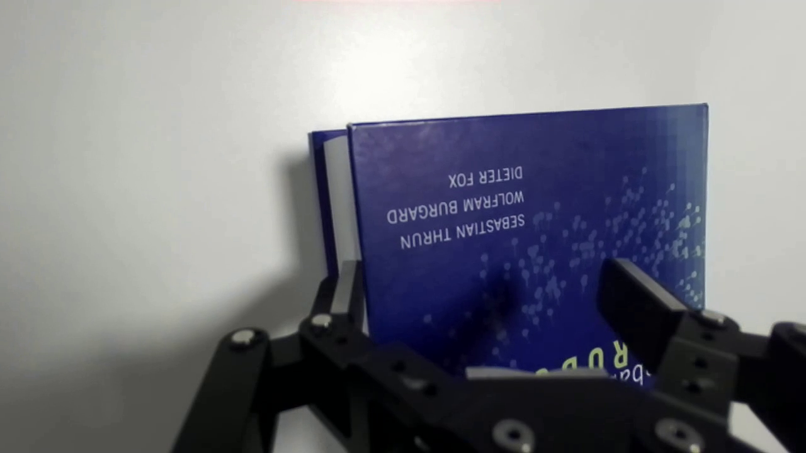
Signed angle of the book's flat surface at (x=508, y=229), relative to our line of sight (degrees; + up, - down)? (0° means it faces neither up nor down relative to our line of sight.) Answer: -7
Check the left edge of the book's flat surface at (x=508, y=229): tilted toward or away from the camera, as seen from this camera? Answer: toward
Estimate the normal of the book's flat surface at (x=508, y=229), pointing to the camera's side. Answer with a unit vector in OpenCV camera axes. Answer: x=0.45, y=0.09, z=-0.89
